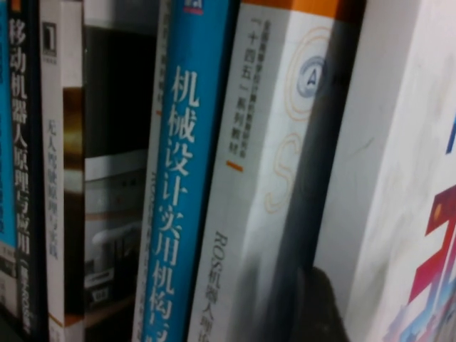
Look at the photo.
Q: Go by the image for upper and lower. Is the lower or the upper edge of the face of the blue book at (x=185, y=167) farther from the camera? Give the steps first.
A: Normal (right, down, forward): (-0.52, 0.23, -0.82)
Result: The lower edge
